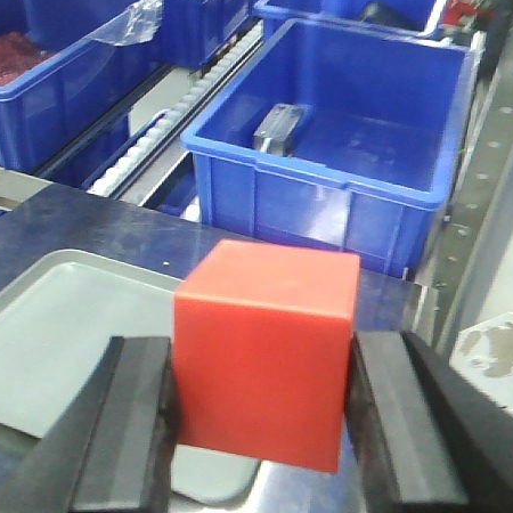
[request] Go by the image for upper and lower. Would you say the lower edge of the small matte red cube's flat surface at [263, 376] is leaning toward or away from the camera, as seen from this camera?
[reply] Away.
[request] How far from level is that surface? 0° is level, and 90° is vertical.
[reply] 71°.
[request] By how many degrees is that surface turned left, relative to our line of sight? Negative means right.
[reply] 8
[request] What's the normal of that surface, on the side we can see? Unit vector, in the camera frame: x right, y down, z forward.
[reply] (-0.13, 0.33, -0.94)
